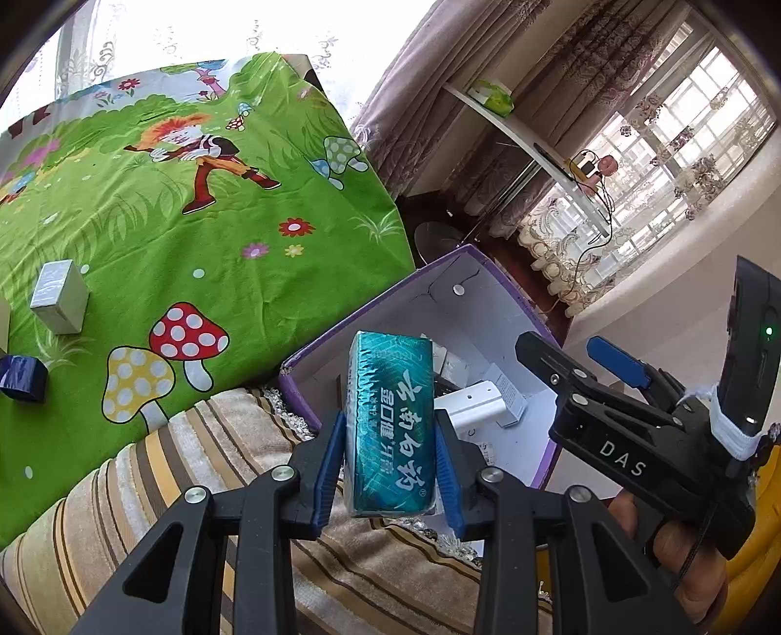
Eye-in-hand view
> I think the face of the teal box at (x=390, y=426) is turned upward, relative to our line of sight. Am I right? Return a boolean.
true
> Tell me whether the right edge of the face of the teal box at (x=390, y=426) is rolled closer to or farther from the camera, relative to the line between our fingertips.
farther
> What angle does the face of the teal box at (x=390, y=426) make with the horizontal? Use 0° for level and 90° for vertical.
15°
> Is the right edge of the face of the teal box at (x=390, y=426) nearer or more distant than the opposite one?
more distant
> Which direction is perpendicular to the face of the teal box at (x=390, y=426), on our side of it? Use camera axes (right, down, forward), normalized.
[0.18, -0.48, -0.86]
